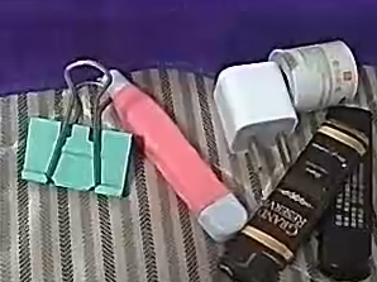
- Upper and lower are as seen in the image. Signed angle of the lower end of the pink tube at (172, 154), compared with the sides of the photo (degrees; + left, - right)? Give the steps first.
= Ends: lower (236, 232); upper (109, 74)
Result: -39
